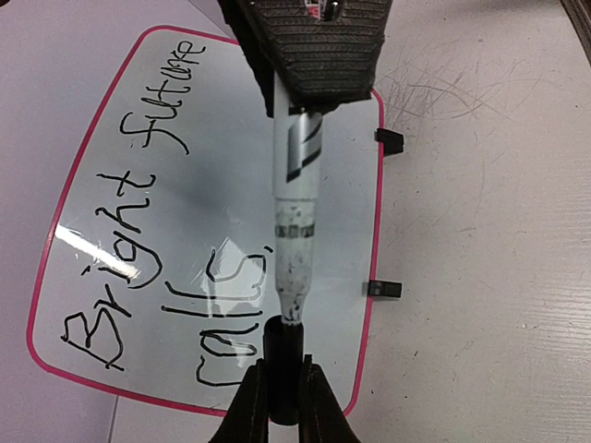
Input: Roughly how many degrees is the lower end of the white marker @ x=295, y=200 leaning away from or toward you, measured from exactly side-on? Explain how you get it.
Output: Ends: lower x=293, y=325; upper x=297, y=76
Axis, upper to lower (right, down, forward): (-0.02, 0.98, 0.21)
Result: away by 10 deg
